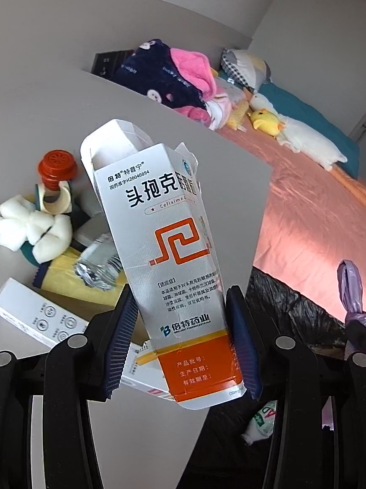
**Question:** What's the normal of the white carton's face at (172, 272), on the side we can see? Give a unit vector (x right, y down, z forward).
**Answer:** (-0.04, -0.04, -1.00)

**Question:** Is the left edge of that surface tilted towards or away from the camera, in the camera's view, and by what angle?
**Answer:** 5° away

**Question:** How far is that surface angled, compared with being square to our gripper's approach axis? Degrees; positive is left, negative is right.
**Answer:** 3

